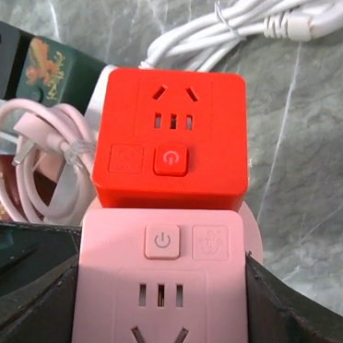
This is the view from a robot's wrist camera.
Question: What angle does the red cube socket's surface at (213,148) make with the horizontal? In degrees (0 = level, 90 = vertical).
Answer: 35 degrees

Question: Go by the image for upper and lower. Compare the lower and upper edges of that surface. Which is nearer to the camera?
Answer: lower

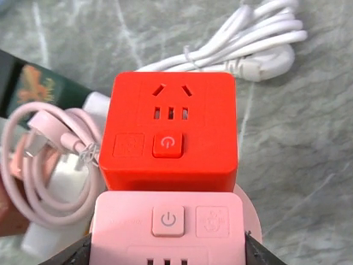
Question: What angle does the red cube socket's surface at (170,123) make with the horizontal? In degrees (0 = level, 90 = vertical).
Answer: 26 degrees

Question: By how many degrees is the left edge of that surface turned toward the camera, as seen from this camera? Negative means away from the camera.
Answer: -11

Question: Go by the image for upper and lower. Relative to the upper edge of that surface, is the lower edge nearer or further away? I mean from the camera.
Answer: nearer

